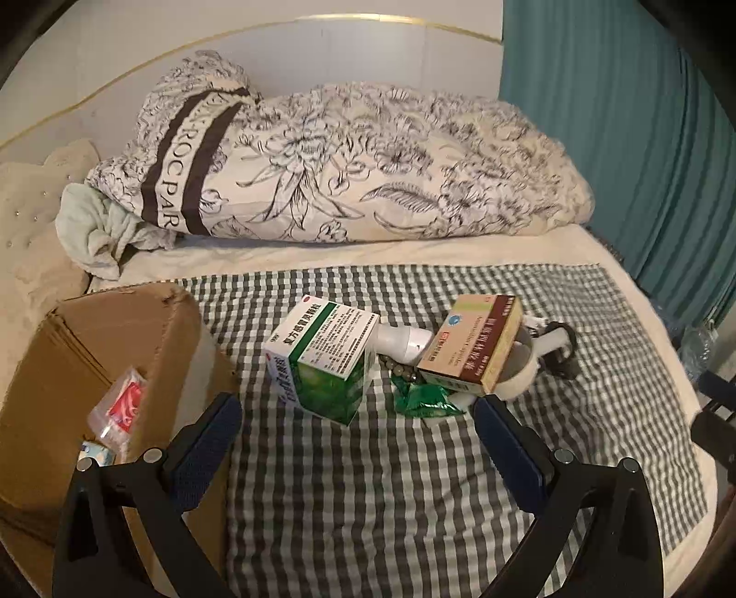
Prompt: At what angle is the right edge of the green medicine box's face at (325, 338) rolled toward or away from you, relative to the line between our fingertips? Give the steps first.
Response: Normal (right, down, forward): x=0.04, y=-0.76, z=-0.65
Line between the fingertips: x=1.00, y=0.01, z=0.05
Result: 0°

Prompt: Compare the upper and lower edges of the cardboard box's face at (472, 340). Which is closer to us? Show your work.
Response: Normal (right, down, forward): x=-0.54, y=-0.71, z=-0.45
Result: the lower edge

